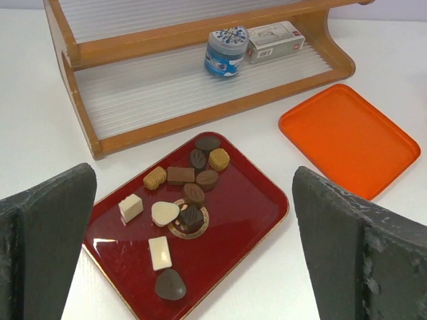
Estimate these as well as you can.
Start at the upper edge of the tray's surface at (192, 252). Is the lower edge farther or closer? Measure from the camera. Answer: closer
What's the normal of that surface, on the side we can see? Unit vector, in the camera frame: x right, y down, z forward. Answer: [0.18, -0.53, -0.83]
